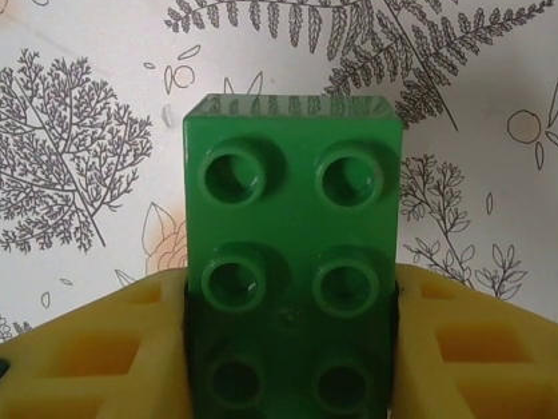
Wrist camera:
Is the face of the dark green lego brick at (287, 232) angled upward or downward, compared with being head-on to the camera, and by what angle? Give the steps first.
Normal (right, down, forward): (-0.05, 0.31, -0.95)
Result: 21° down
